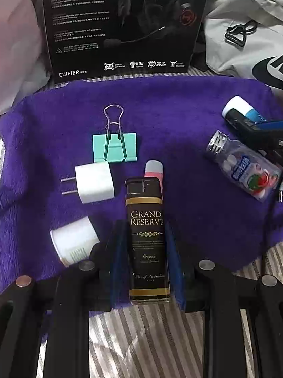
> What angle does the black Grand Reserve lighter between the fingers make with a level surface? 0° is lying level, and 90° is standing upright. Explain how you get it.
Ends: lower (151, 302); upper (142, 161)
Axis, upper to lower (right, down, forward): [0.05, 0.91, -0.41]
Up: [0.07, -0.42, -0.90]
Result: 0°
